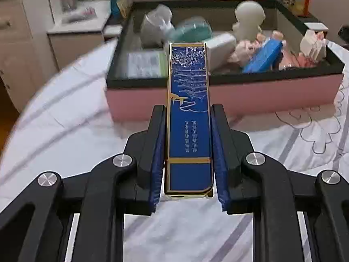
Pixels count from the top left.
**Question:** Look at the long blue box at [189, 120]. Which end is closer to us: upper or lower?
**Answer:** The lower end

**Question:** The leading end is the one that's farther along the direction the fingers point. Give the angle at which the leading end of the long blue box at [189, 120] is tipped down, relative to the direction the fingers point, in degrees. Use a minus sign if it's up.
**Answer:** -35

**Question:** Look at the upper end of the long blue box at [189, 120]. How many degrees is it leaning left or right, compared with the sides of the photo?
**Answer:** Left by 1°

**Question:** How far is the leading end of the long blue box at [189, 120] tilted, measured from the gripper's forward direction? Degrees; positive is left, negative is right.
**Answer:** 0

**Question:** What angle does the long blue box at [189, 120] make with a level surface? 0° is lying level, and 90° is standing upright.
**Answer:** 21°

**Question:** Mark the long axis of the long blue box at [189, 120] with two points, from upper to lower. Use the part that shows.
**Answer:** [187, 43] and [190, 196]

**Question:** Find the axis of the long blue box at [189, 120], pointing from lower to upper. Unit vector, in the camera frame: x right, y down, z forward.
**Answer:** x=0.02, y=-0.94, z=0.34

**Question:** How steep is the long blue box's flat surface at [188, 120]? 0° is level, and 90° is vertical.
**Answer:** 21°

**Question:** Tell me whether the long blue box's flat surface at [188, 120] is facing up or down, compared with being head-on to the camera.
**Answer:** Up

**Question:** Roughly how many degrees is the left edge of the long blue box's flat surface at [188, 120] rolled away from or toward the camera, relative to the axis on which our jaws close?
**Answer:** 0°

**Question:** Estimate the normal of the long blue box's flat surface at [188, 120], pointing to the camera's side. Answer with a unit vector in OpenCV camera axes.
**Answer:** x=-0.03, y=-0.34, z=-0.94

